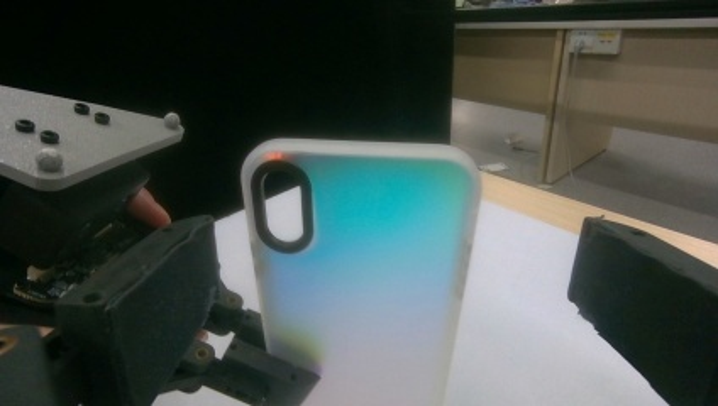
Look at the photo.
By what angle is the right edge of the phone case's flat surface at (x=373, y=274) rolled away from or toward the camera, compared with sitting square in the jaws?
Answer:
Toward by 5 degrees
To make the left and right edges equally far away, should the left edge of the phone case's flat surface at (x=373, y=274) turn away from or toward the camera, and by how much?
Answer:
Turn it toward the camera by 3 degrees
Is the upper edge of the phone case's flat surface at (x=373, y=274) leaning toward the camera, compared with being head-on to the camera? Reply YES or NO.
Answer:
YES
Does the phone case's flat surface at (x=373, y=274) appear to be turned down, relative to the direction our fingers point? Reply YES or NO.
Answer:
YES
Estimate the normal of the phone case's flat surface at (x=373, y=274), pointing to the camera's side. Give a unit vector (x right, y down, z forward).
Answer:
x=-0.08, y=0.46, z=-0.89
